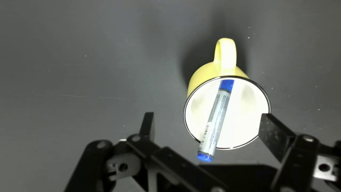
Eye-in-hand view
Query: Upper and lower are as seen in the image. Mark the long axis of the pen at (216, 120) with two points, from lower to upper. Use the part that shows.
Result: (203, 161) and (229, 79)
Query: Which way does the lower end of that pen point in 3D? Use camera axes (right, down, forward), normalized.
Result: [-0.32, 0.94, -0.09]
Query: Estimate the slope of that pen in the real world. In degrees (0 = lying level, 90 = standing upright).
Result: 31°
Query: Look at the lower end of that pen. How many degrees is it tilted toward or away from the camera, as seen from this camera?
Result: 3° toward
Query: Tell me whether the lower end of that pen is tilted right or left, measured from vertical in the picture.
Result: left
